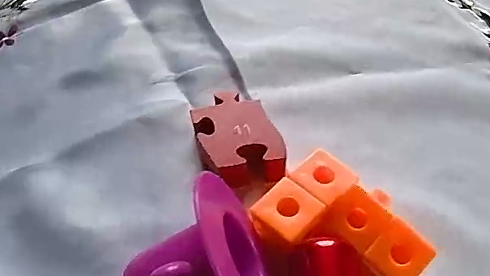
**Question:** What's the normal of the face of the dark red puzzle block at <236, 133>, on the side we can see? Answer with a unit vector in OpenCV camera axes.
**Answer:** [-0.01, -0.67, -0.74]

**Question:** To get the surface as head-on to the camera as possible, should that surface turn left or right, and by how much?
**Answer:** Turn it 2° right

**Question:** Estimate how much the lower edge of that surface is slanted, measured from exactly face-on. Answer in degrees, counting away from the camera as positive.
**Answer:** -43

